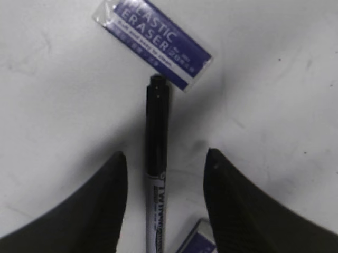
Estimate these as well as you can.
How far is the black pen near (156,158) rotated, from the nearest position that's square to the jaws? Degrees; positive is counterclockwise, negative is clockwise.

-1

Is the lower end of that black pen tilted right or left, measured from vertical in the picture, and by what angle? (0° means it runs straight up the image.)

Left by 1 degree

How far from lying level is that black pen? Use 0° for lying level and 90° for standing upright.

1 degree

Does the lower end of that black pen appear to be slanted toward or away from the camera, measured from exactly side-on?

Away from the camera

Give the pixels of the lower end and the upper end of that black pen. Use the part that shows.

(155,252) and (157,75)

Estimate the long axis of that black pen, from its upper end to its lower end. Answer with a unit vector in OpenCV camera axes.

[-0.03, 0.92, 0.40]

